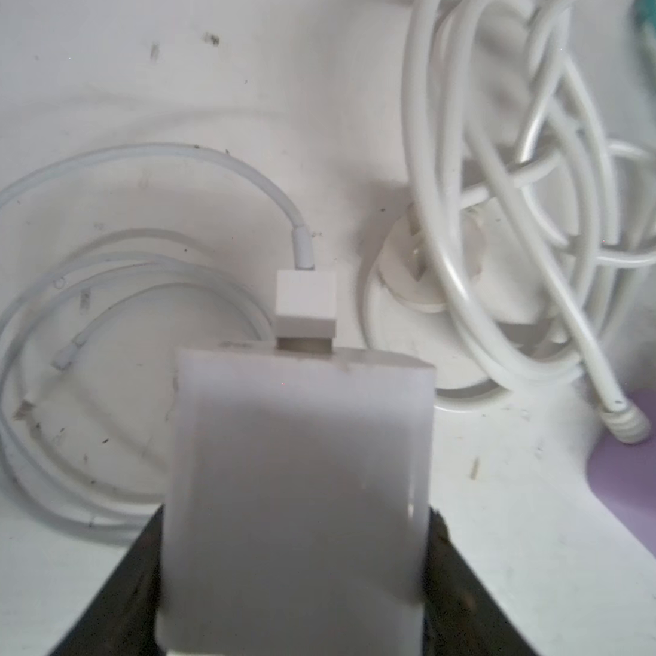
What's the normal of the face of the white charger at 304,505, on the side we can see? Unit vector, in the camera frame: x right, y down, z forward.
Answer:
(0.10, 0.04, -0.99)
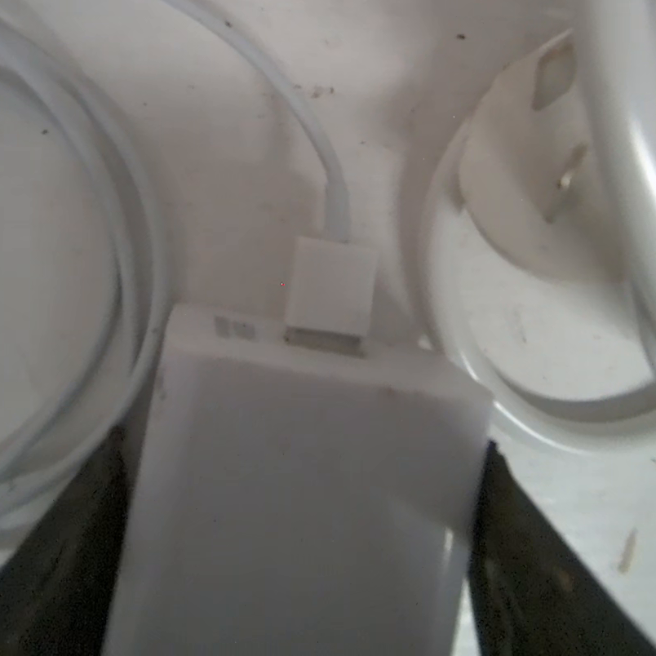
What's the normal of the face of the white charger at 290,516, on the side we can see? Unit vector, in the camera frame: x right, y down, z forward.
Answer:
(0.18, 0.27, -0.95)
